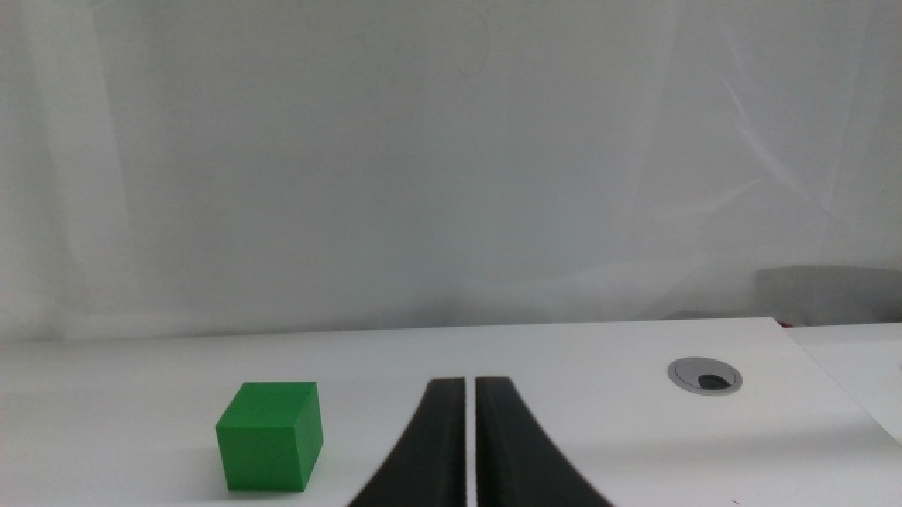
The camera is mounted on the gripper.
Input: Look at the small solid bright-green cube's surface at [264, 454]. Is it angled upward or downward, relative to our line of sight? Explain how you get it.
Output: Normal (right, down, forward): [-0.04, 0.35, -0.93]
Result: downward
